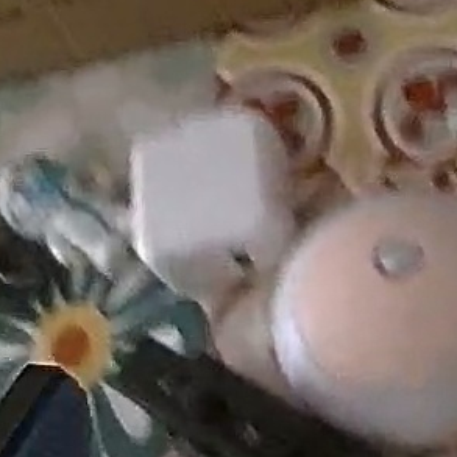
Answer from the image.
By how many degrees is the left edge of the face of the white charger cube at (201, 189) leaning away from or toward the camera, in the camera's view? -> away from the camera by 25°
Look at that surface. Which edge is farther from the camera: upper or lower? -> the upper edge
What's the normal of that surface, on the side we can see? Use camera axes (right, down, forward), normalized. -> x=-0.35, y=-0.40, z=-0.85
